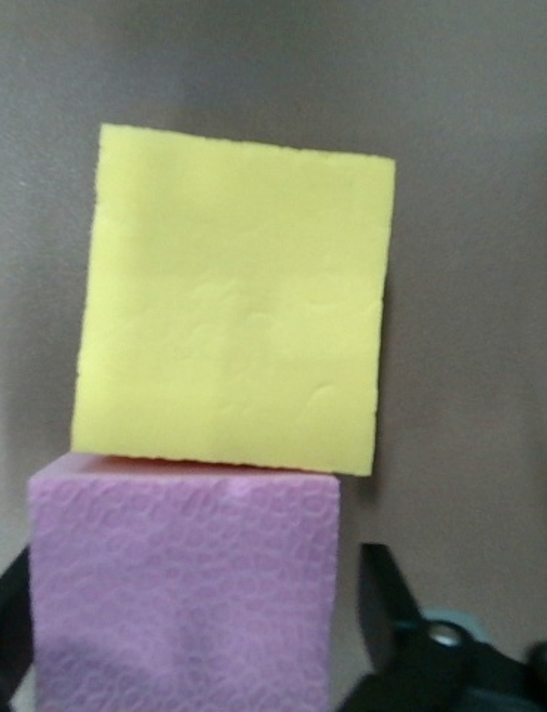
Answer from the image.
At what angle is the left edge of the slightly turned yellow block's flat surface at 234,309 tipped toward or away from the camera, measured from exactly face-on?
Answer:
toward the camera by 4°
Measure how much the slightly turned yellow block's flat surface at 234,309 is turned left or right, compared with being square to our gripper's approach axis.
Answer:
right by 5°
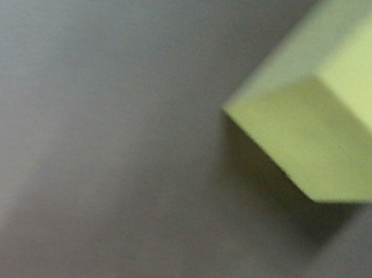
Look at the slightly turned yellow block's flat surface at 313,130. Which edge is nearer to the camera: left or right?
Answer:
the right edge
